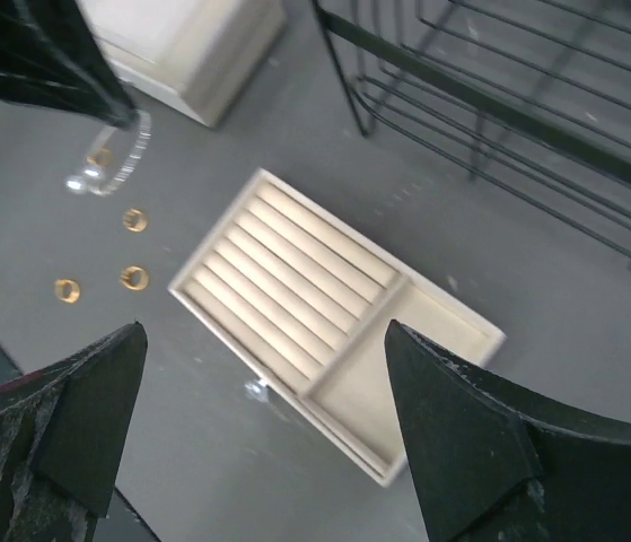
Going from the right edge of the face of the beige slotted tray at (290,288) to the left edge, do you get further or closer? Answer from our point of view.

further

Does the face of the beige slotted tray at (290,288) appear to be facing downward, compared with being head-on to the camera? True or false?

false

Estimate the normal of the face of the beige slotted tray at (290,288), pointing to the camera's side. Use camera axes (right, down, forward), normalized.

[-0.22, -0.22, -0.95]

